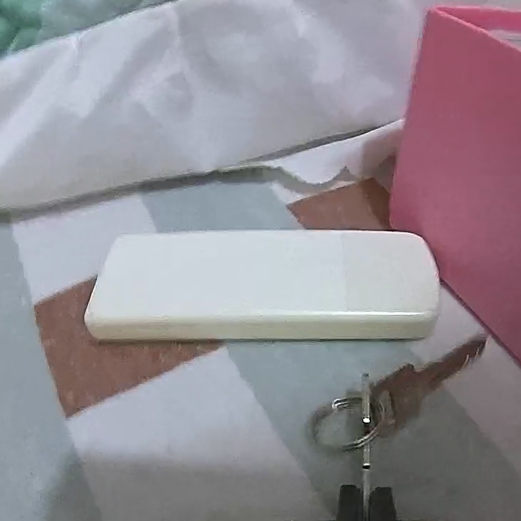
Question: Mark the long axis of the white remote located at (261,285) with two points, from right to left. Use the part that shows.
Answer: (439,287) and (84,291)

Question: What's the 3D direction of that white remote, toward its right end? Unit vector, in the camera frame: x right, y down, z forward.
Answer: [1.00, 0.00, -0.08]

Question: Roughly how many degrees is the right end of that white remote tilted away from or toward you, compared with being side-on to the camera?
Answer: Toward by 5 degrees.

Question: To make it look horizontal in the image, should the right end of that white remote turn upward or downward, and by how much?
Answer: Turn it down by 1 degree.

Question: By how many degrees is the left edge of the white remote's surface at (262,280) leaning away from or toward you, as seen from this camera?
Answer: Away by 5 degrees.

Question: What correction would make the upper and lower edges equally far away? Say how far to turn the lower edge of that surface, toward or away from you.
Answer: Turn it away from me by 42 degrees.

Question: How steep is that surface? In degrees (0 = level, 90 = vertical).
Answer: 3 degrees.

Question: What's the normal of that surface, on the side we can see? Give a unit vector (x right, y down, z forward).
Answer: [-0.06, -0.69, -0.72]

